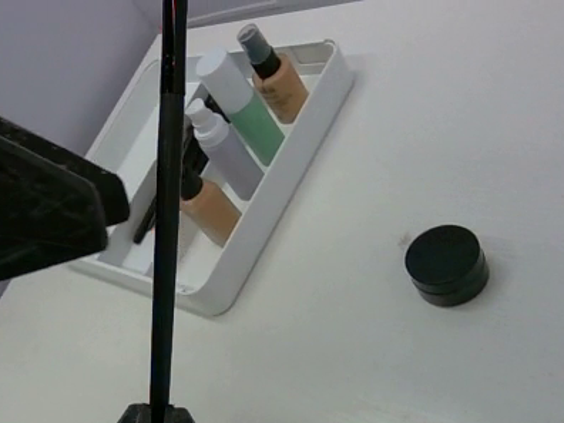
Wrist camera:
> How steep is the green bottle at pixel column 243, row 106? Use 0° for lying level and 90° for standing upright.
85°
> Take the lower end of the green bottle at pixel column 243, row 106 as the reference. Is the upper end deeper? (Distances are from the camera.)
no
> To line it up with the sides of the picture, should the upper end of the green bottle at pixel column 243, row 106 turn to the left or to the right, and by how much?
turn it 35° right
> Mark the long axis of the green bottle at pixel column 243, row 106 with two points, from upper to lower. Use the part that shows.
column 206, row 53 and column 278, row 157
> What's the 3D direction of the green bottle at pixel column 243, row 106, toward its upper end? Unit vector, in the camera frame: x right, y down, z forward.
[-0.47, -0.63, -0.62]
